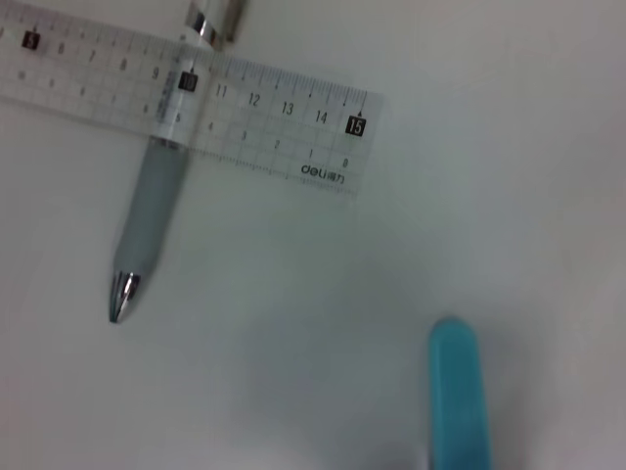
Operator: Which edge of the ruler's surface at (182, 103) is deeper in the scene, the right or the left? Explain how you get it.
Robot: Normal (right, down, forward): x=-0.15, y=-0.05, z=-0.99
Result: left
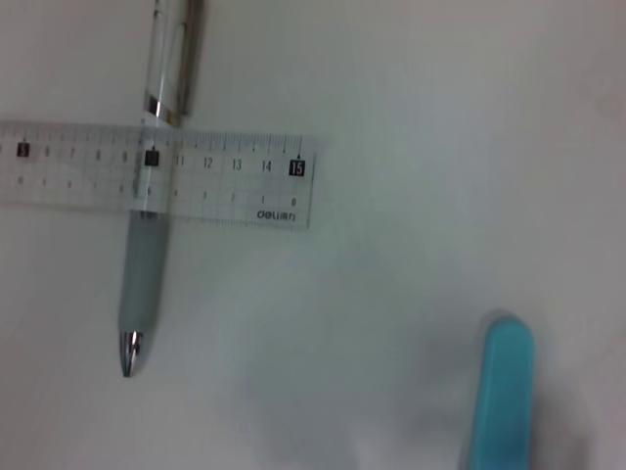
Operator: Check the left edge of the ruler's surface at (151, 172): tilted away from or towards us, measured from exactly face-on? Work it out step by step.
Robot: Normal (right, down, forward): x=-0.28, y=-0.04, z=-0.96
Result: away
